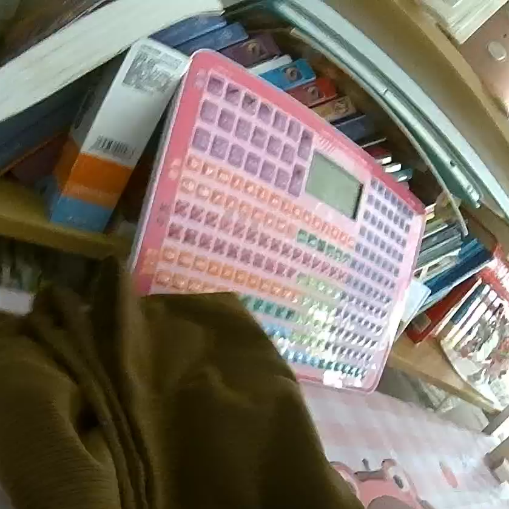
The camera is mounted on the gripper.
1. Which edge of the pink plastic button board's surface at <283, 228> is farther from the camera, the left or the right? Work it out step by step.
Normal (right, down, forward): x=0.64, y=0.13, z=-0.76
Result: right
